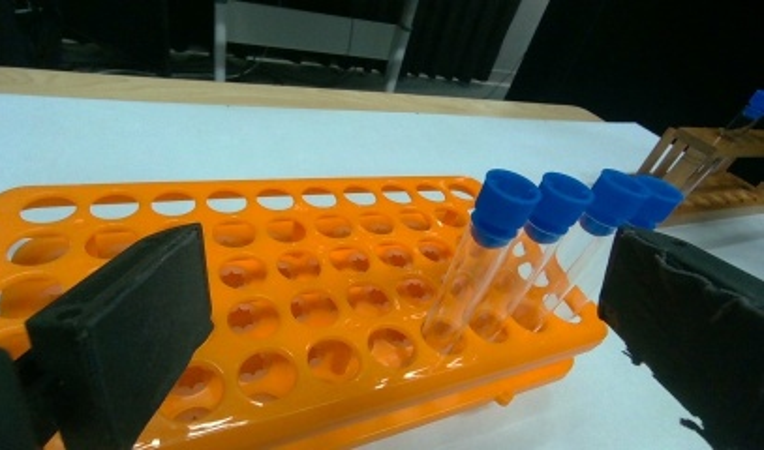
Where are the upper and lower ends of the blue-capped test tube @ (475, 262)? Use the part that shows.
(520, 175) and (431, 347)
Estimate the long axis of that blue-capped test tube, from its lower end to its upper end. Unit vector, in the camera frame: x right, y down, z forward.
[0.19, -0.72, -0.67]
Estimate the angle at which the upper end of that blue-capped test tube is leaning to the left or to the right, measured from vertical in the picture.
27 deg to the right
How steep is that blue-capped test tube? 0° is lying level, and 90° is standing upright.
85 deg
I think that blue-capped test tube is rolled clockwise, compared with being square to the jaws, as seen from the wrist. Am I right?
Yes
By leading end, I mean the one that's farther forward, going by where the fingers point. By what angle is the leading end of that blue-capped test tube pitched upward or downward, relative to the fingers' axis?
65 deg downward
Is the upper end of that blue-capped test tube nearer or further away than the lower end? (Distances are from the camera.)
Nearer
